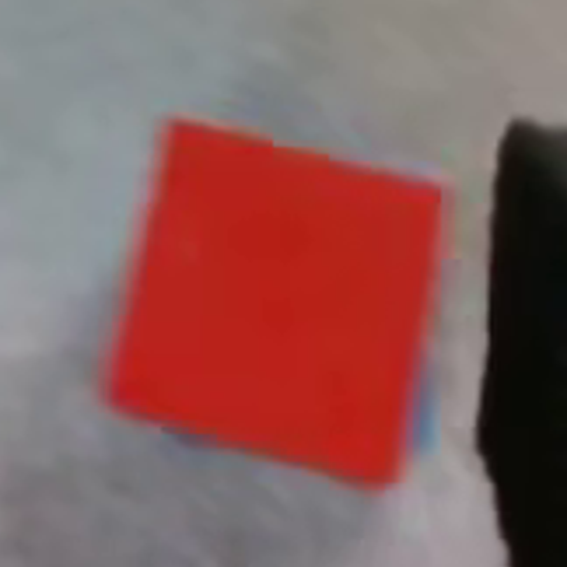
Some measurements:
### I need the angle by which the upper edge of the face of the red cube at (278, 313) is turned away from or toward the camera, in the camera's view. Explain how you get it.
Normal (right, down, forward): (0.02, -0.08, -1.00)
Result: Away by 4 deg.

